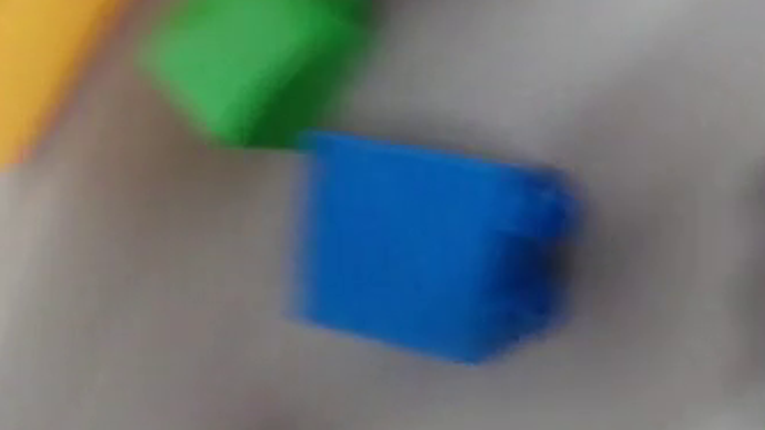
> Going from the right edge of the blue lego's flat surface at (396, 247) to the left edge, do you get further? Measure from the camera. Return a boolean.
True
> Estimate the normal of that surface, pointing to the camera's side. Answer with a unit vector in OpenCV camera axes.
x=-0.46, y=-0.02, z=-0.89
